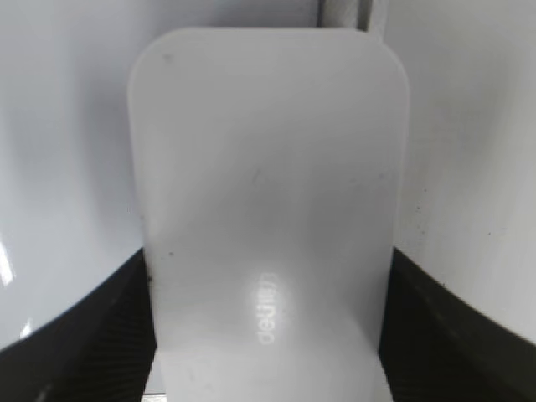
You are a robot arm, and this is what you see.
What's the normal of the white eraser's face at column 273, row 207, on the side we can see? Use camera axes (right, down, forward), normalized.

[0.00, 0.39, -0.92]

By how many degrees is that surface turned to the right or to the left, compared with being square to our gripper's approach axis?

to the left by 2°

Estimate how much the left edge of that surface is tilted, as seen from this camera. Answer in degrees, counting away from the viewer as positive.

-1

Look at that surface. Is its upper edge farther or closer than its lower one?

closer

